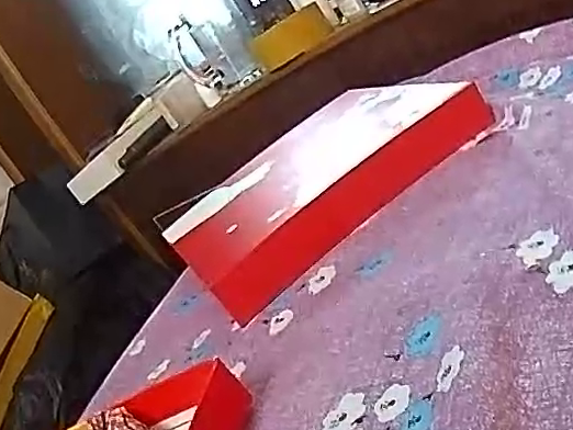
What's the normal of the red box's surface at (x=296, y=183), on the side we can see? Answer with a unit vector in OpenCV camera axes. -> [-0.56, -0.77, -0.30]
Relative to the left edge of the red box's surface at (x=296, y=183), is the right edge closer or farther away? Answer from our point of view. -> closer
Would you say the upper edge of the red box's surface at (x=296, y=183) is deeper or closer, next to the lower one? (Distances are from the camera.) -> deeper
